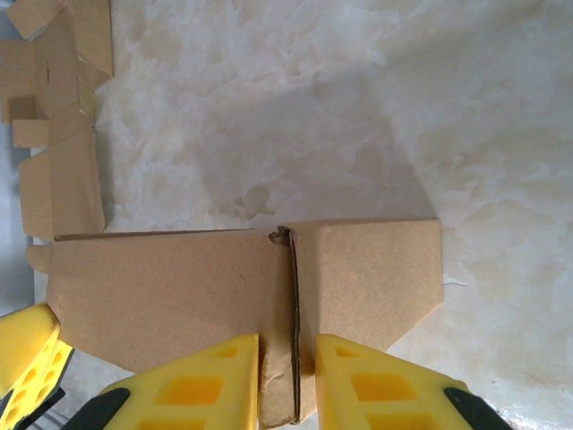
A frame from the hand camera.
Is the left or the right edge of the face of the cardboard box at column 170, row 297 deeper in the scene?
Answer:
left
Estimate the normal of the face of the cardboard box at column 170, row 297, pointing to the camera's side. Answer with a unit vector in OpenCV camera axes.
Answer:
x=-0.60, y=-0.02, z=-0.80
